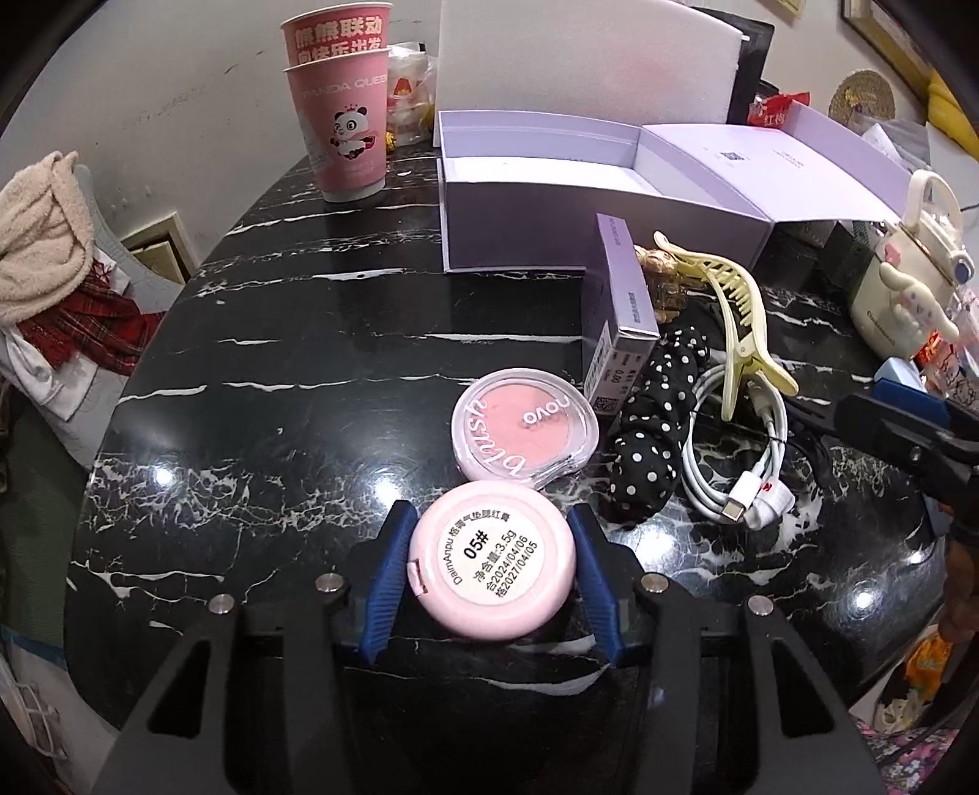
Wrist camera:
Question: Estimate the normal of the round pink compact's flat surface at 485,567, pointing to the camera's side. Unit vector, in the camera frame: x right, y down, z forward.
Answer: (0.01, -0.57, -0.82)

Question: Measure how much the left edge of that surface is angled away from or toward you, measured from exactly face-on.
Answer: 0°

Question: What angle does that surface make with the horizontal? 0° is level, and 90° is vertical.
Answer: 2°

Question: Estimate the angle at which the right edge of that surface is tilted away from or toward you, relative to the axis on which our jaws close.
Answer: 0°

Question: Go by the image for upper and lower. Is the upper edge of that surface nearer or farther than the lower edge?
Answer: farther

